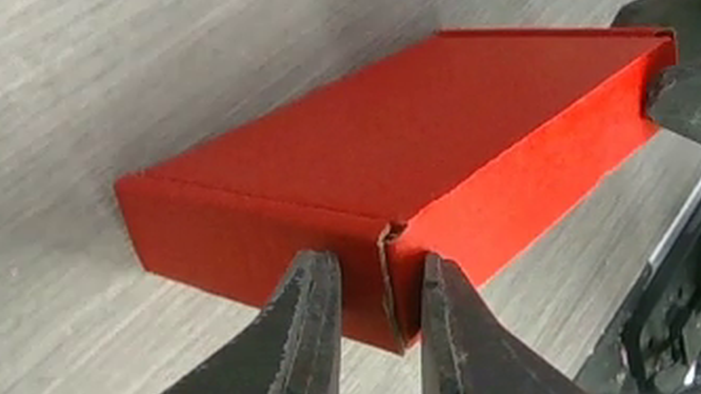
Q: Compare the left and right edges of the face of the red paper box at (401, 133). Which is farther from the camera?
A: left
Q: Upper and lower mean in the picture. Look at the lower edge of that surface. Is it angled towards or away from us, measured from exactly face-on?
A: towards
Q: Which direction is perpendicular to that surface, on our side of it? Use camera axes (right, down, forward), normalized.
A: x=-0.18, y=-0.91, z=-0.38
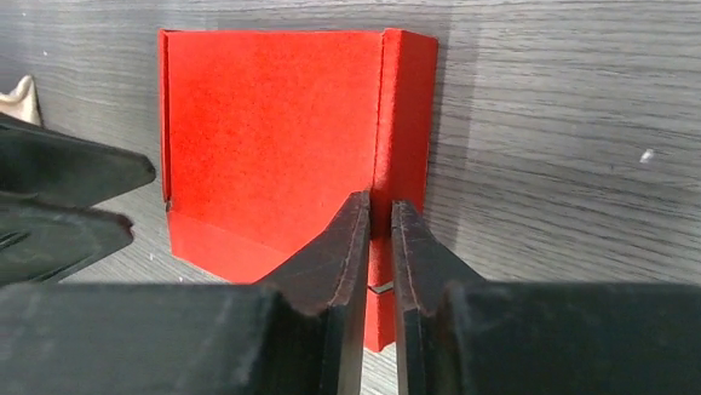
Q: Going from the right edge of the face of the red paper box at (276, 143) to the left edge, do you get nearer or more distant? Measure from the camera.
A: more distant
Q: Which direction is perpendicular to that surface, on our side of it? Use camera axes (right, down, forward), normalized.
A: x=-0.64, y=0.18, z=-0.75
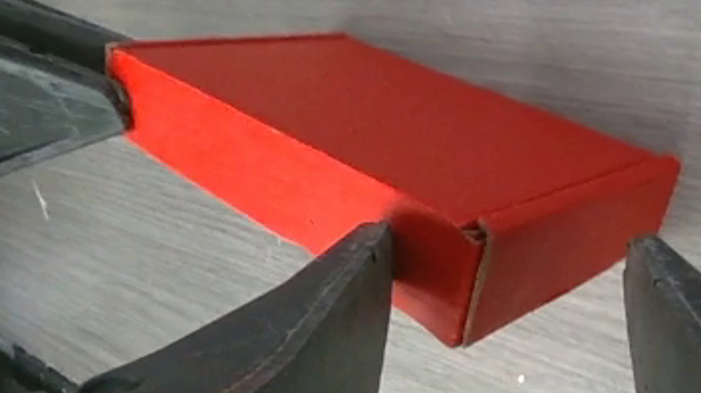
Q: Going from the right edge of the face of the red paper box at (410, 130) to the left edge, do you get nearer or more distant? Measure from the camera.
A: nearer
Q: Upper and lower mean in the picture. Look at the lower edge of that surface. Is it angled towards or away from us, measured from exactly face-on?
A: towards
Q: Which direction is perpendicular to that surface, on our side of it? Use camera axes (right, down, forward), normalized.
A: x=0.10, y=-0.91, z=-0.41
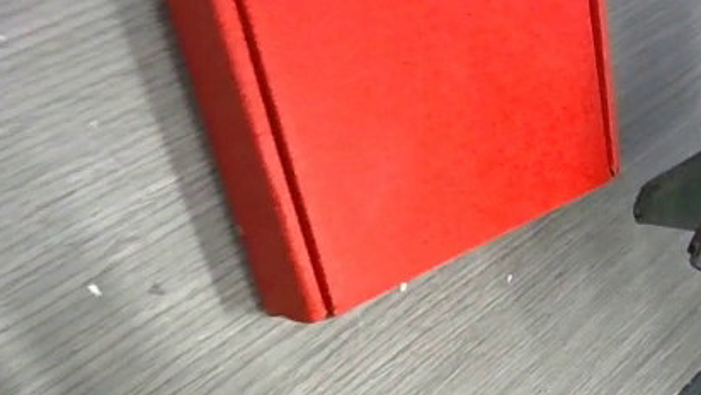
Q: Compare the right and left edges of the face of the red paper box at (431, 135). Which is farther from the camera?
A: right
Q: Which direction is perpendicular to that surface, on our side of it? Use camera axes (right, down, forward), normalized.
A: x=0.60, y=-0.06, z=-0.80
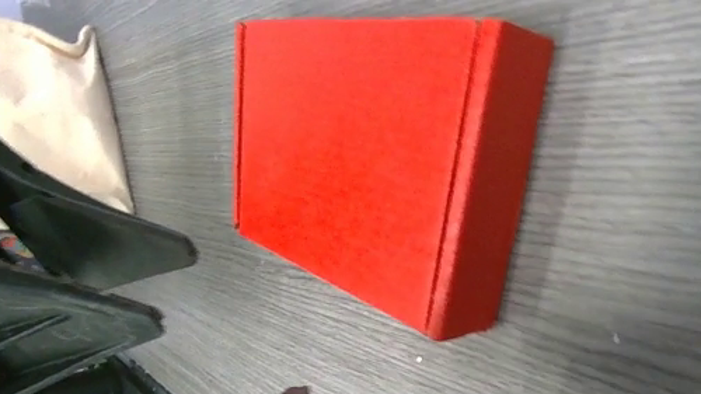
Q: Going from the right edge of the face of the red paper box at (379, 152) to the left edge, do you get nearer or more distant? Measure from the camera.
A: more distant
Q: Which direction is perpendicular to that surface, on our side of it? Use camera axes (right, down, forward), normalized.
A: x=-0.80, y=0.01, z=-0.61
